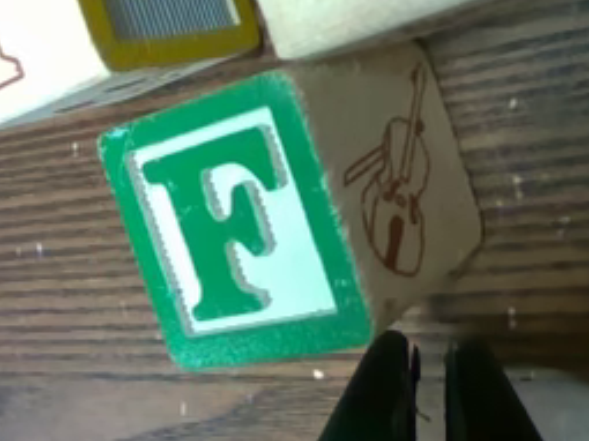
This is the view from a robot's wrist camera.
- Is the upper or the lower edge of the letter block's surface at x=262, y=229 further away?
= lower
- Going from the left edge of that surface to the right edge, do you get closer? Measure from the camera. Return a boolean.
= true
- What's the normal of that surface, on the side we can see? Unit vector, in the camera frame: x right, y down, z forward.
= [-0.56, 0.30, -0.77]
